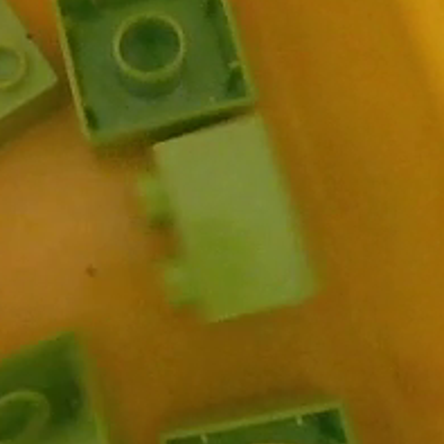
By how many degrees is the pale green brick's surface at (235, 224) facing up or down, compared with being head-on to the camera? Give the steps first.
Normal (right, down, forward): x=-0.02, y=-0.02, z=-1.00
Result: up by 1 deg
